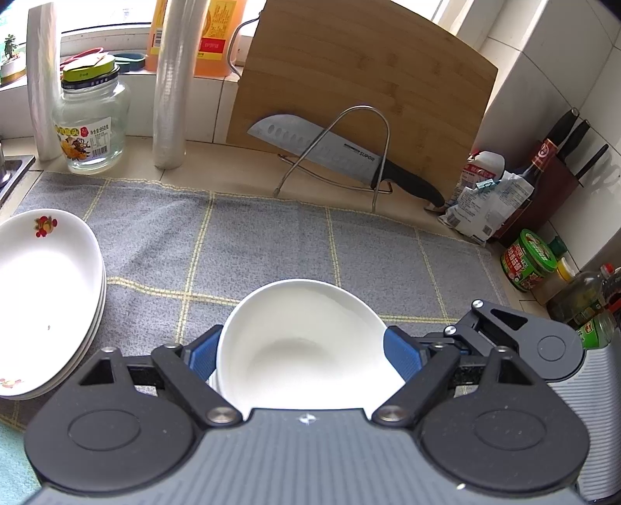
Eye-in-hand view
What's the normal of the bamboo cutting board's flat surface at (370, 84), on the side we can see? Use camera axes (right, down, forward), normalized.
[0.20, 0.53, -0.83]
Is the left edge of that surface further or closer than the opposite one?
Closer.
